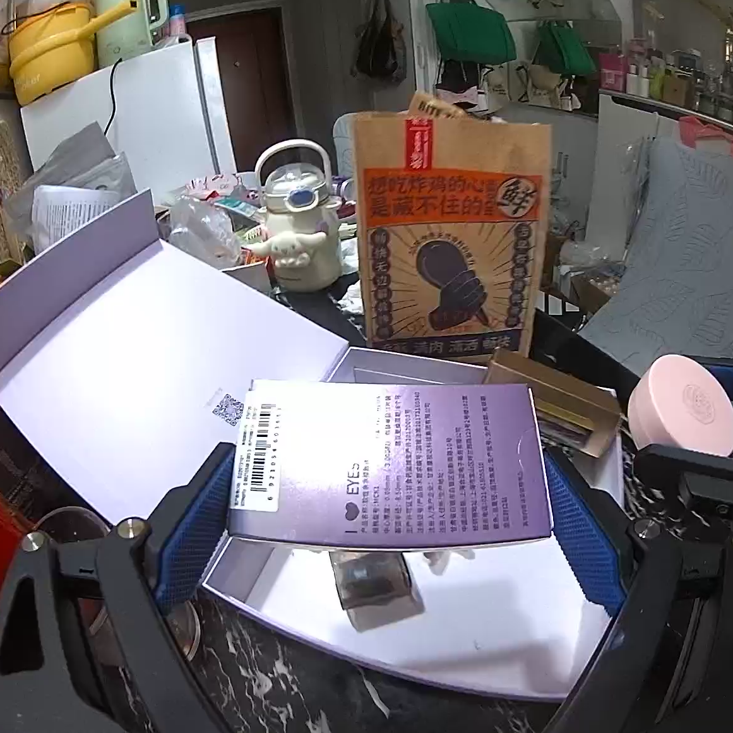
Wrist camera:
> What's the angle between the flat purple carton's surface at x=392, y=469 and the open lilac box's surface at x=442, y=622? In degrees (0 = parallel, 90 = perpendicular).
17 deg.
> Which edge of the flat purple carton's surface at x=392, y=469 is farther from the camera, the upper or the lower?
Upper.
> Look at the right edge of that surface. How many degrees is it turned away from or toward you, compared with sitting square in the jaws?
0 deg.
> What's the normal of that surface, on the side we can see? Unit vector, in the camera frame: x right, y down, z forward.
x=-0.02, y=-0.52, z=-0.85
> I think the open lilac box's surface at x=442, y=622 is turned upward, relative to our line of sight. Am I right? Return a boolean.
True
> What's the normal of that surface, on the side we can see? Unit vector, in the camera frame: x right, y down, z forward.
x=-0.10, y=-0.74, z=-0.67
